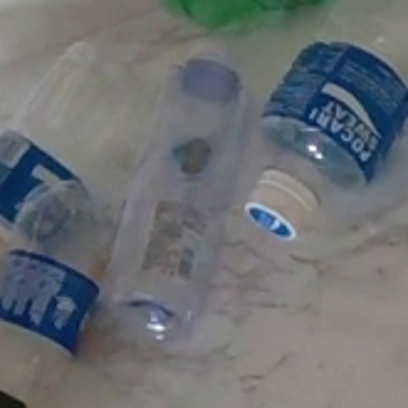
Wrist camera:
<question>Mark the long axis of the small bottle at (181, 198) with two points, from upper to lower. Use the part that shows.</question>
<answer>(217, 52) and (146, 337)</answer>
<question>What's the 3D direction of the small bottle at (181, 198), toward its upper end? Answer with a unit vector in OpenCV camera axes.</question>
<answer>(0.21, -0.81, 0.55)</answer>
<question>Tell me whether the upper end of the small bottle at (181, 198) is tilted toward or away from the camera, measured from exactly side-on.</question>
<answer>away</answer>
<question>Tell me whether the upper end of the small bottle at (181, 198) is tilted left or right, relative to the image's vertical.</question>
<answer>right</answer>
